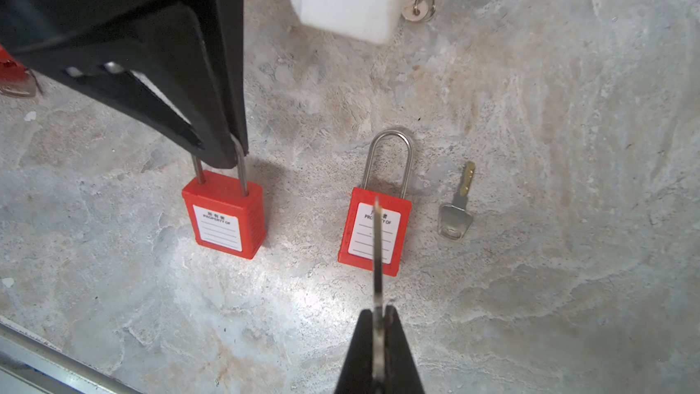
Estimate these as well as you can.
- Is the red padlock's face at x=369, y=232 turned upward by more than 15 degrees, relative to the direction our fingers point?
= Yes
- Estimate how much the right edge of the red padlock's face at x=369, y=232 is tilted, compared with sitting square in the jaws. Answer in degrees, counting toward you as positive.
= 1
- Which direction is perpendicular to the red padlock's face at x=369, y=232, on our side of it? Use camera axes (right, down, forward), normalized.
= x=-0.09, y=0.02, z=-1.00
